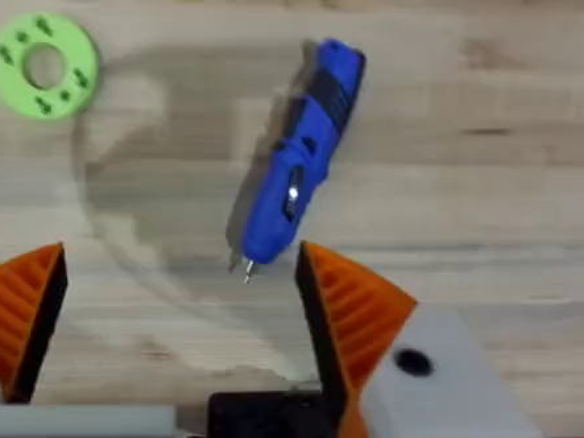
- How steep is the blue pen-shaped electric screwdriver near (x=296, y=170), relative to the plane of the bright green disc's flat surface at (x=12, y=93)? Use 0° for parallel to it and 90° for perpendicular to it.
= 3 degrees
